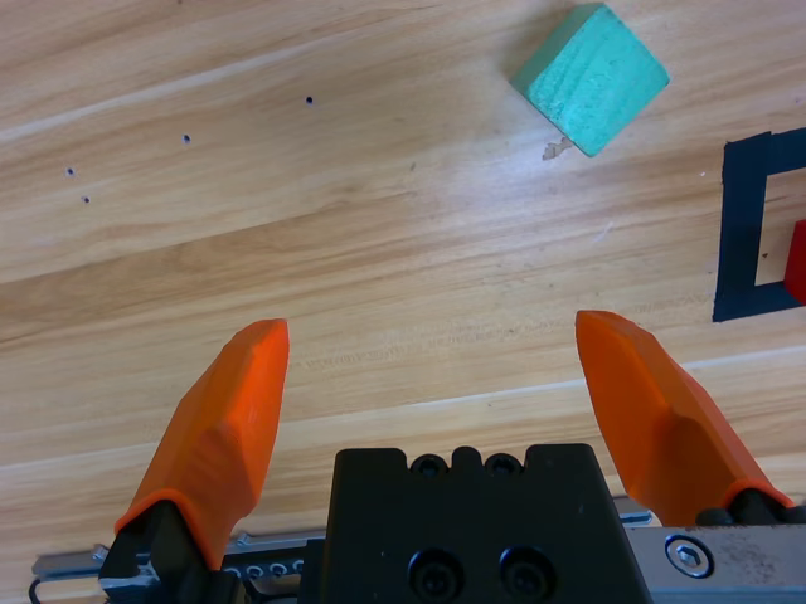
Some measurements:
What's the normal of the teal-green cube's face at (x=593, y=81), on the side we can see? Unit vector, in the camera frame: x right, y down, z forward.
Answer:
(-0.07, 0.47, -0.88)
